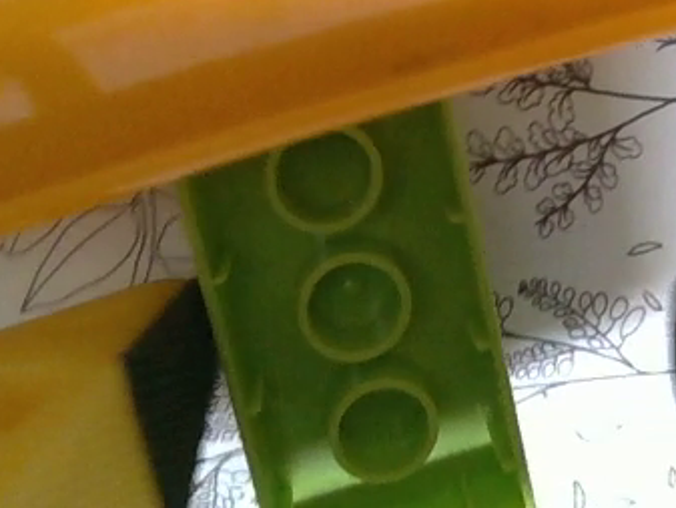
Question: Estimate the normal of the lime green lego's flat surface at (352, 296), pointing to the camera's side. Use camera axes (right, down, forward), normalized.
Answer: [-0.01, 0.36, -0.93]

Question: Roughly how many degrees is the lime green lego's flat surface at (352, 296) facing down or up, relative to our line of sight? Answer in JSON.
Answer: {"direction": "down", "degrees": 24}

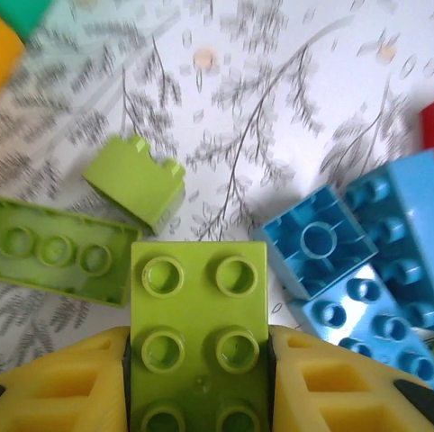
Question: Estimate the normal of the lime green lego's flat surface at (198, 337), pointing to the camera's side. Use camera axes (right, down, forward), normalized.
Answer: [0.10, -0.11, -0.99]

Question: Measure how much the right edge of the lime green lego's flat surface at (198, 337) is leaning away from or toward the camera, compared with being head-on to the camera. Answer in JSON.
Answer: {"direction": "away", "degrees": 3}

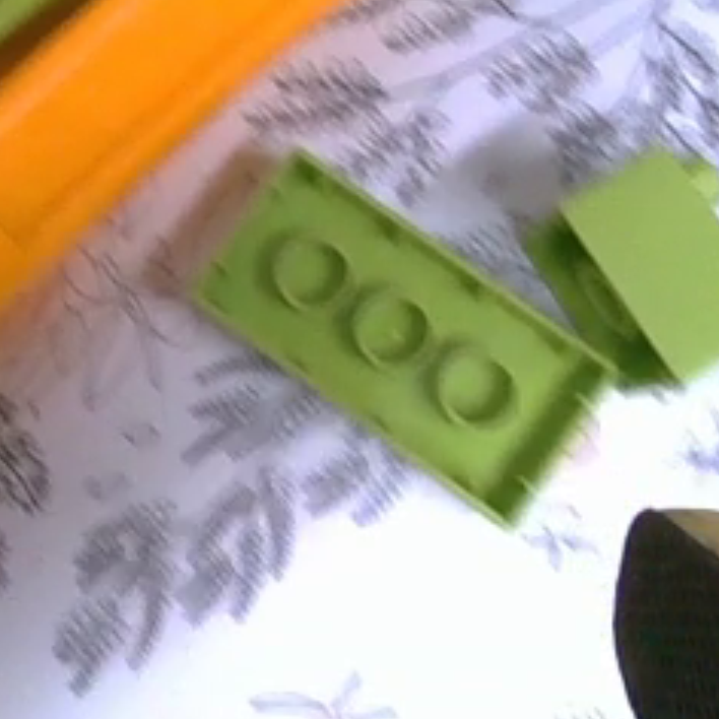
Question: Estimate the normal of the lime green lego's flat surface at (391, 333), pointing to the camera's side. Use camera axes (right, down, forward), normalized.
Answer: [0.06, -0.06, -1.00]

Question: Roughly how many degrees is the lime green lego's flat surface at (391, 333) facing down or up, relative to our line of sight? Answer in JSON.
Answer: {"direction": "up", "degrees": 5}

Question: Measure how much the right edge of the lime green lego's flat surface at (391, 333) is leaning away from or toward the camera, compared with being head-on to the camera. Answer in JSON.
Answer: {"direction": "away", "degrees": 5}

